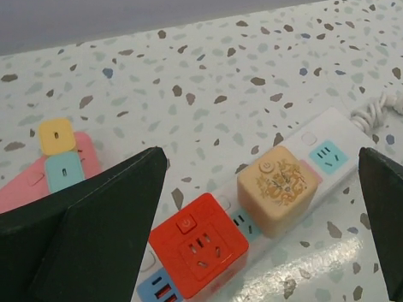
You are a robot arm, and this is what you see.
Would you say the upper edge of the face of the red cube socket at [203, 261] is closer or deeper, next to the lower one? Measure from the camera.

deeper

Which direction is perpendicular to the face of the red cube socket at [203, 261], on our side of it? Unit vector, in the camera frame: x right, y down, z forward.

x=-0.09, y=-0.47, z=-0.88

